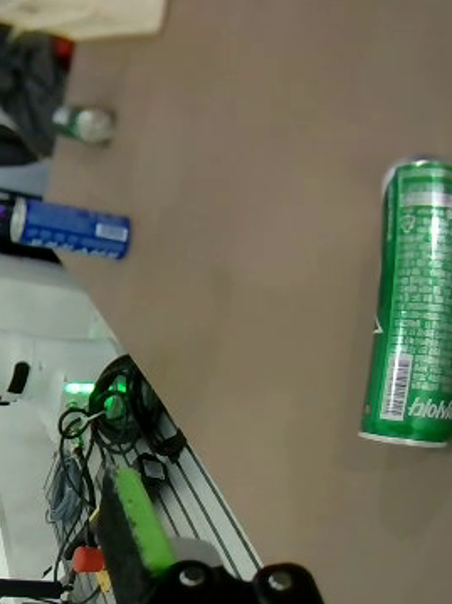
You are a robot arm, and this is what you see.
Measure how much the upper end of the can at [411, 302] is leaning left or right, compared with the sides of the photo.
right by 2 degrees
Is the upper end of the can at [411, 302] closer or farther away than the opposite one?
farther away
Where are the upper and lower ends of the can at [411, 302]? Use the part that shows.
[409, 160] and [398, 443]
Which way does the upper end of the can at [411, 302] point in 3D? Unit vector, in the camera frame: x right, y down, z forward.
(0.09, -0.98, 0.15)
